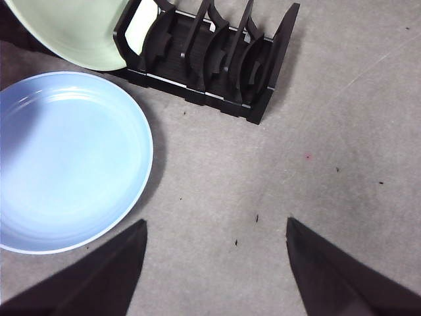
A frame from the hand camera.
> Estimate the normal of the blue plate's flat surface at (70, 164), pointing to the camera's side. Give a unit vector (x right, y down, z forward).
(0.03, -0.35, -0.94)
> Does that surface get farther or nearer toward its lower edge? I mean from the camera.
Nearer.
